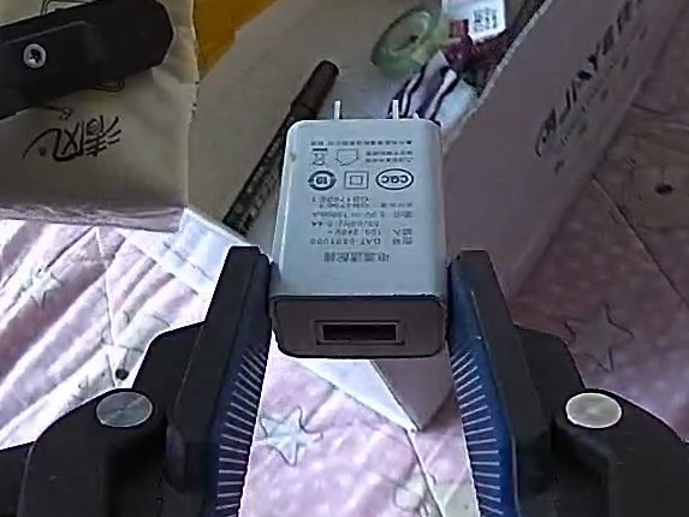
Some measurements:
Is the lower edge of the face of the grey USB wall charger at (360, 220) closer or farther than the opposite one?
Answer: Closer.
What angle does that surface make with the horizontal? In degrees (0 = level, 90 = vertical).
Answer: 17°.
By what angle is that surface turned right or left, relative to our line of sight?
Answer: 0°.
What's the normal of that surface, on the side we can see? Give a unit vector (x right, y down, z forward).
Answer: [-0.02, -0.44, -0.90]
